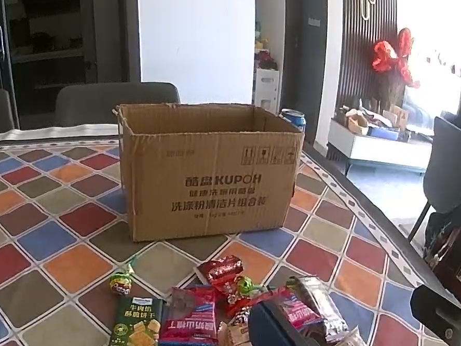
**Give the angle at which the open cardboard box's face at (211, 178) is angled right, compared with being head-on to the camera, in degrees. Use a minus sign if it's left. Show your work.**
Normal (right, down, forward): [0.36, 0.45, -0.82]
Result: 20

